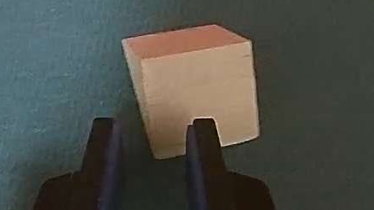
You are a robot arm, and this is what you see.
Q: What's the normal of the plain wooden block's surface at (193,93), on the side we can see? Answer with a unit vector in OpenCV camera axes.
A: [0.26, 0.37, -0.89]
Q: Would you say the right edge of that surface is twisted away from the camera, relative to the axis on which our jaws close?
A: Yes
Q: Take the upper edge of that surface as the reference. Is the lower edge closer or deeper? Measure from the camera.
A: Deeper
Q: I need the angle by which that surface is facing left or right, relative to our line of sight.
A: 17 degrees right
